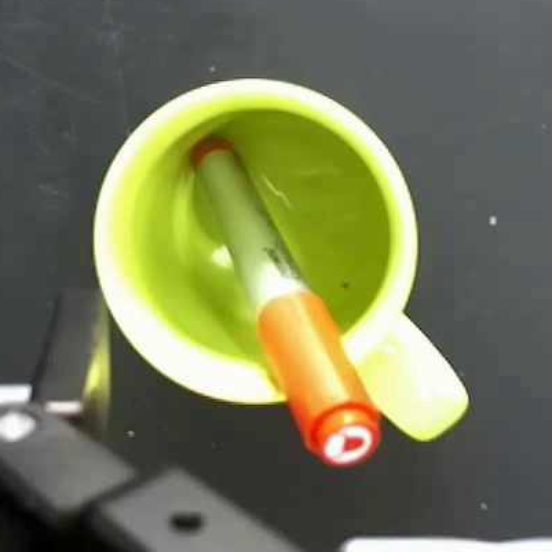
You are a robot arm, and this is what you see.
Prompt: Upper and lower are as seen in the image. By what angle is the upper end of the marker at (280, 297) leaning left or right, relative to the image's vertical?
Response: 25 degrees left

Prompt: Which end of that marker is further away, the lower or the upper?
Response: the upper end

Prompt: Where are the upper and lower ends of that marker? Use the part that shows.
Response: (207, 138) and (356, 463)

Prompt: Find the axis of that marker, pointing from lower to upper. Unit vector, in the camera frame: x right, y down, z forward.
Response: x=-0.27, y=-0.59, z=0.76

